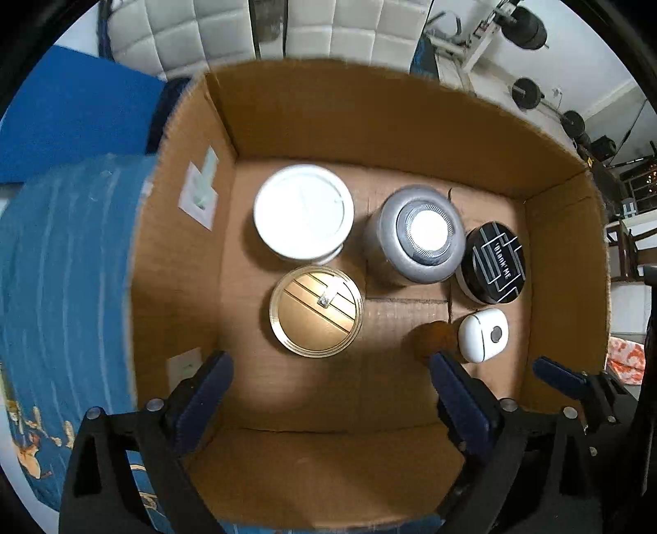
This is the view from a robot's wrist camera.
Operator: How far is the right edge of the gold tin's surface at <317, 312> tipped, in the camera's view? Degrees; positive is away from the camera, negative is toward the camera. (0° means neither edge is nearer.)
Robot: 4
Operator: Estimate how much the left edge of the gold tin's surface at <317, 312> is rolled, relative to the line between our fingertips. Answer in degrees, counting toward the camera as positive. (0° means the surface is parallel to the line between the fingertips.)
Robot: 6
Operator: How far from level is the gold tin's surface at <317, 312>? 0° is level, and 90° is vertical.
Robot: 2°
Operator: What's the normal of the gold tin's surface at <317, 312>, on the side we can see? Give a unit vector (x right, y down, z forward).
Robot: x=0.11, y=-0.10, z=-0.99
